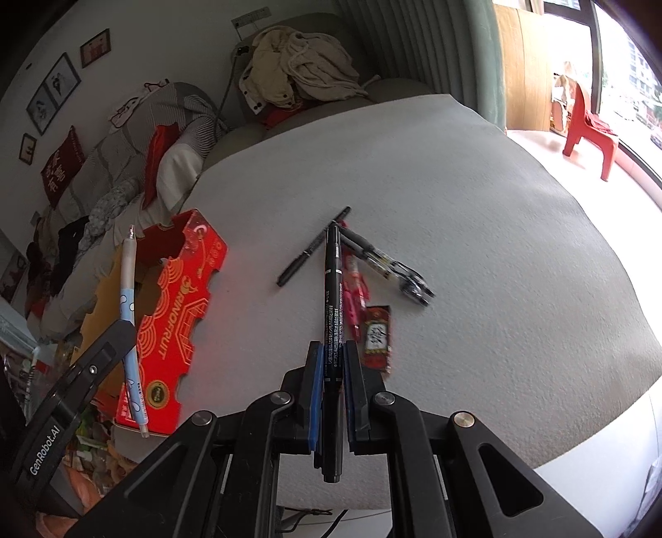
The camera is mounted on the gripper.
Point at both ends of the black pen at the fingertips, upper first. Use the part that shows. <334, 222> and <330, 482>
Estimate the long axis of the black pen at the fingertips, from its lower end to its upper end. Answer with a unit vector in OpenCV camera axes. x=0.02, y=-0.84, z=0.54
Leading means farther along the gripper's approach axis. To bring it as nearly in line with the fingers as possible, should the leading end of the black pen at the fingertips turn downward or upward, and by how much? turn it 46° down
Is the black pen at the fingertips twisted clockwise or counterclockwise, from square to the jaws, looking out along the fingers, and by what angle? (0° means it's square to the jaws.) 1° CW
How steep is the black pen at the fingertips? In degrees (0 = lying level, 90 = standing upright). 4°
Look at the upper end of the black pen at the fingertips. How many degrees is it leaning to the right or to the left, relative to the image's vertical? 1° right
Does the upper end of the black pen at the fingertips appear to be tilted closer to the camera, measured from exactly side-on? nope
